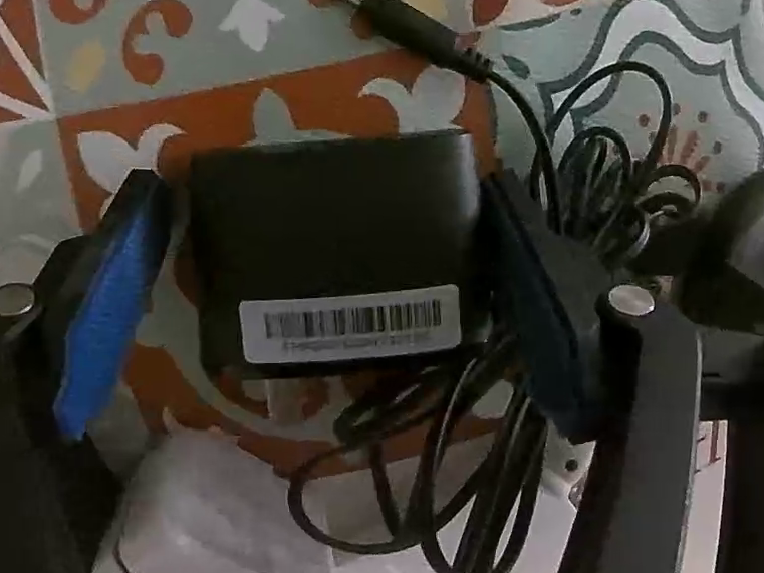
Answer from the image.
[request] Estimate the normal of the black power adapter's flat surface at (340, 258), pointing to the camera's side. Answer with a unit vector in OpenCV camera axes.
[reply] (0.06, 0.15, -0.99)
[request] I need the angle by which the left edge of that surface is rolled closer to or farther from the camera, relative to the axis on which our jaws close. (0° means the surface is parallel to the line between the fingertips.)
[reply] 3 degrees farther
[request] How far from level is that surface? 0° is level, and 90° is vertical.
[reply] 13 degrees
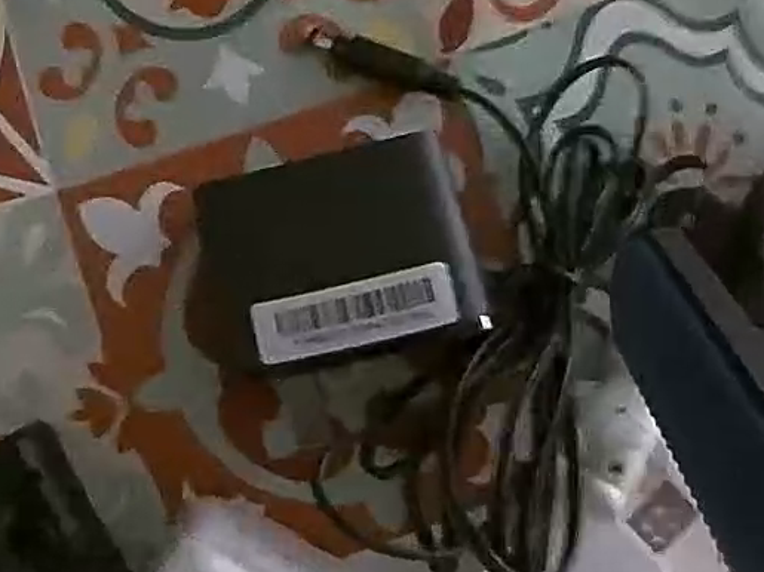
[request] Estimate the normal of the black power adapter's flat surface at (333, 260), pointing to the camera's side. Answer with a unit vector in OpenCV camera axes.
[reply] (-0.02, -0.08, -1.00)
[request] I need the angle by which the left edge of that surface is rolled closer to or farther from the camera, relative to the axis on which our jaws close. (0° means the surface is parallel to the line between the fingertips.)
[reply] 9 degrees farther
